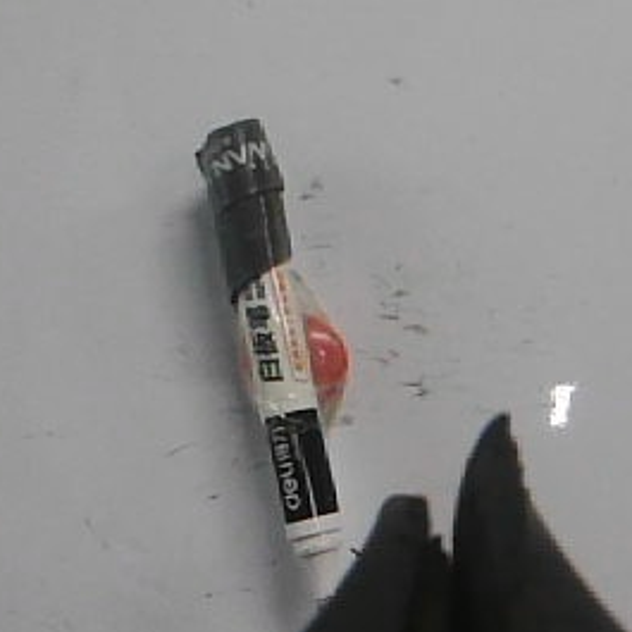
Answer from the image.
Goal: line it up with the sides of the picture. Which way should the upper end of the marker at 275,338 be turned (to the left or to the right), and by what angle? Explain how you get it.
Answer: Ends: upper 232,122; lower 316,555
Result: Turn it right by 11 deg
